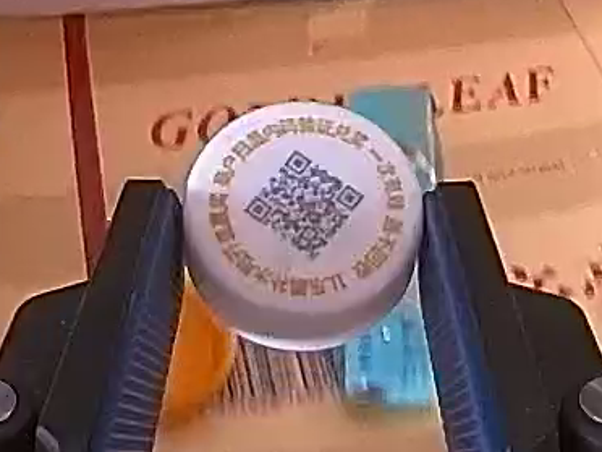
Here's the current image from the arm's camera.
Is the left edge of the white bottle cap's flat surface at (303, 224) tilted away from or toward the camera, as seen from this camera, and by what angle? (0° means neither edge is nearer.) Toward the camera by 3 degrees.
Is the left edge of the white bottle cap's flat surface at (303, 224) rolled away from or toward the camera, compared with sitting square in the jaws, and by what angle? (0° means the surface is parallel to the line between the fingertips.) Toward the camera by 2 degrees.
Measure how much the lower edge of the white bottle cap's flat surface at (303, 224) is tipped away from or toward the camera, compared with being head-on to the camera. Toward the camera by 19 degrees.
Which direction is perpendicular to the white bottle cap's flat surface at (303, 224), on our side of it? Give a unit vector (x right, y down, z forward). [0.05, -0.33, -0.94]
